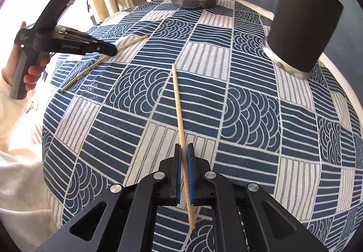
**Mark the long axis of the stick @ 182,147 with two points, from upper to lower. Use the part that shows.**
173,63 and 191,229

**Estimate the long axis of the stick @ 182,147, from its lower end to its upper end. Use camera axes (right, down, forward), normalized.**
[-0.10, -0.91, 0.40]

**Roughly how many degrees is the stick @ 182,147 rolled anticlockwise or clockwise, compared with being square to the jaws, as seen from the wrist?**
8° anticlockwise

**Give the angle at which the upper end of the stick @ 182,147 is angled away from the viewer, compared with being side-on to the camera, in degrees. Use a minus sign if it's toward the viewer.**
22

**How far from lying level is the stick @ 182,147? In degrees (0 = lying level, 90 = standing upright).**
0°

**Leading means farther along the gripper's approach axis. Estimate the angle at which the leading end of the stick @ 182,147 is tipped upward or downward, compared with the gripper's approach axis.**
47° upward

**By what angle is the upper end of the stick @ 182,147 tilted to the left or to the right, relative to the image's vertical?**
6° to the left

